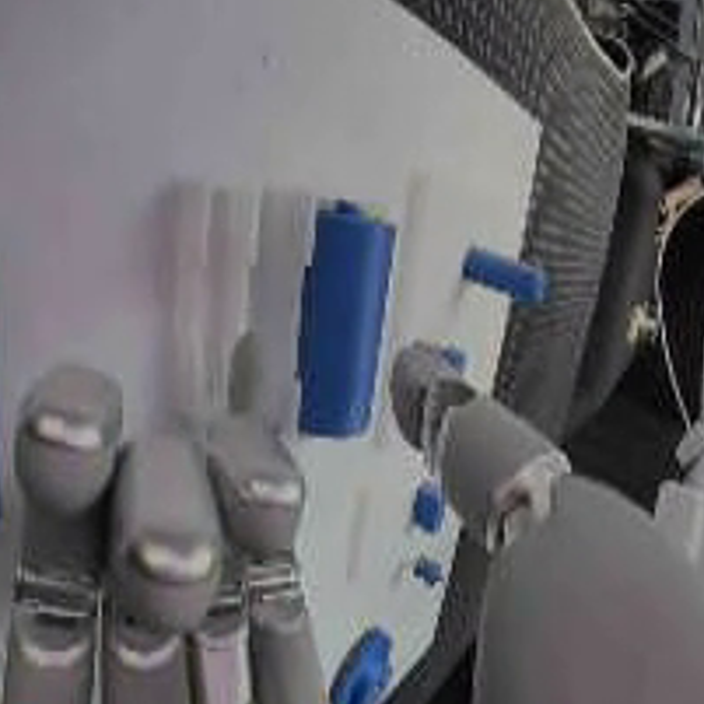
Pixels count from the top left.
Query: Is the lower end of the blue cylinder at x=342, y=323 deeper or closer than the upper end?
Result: Deeper
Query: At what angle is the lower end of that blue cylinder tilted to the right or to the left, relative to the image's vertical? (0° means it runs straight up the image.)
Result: Left by 8 degrees
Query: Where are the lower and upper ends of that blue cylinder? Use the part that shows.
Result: x=327, y=437 and x=358, y=207
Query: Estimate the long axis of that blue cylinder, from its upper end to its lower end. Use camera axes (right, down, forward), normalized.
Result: [-0.17, 0.94, 0.29]
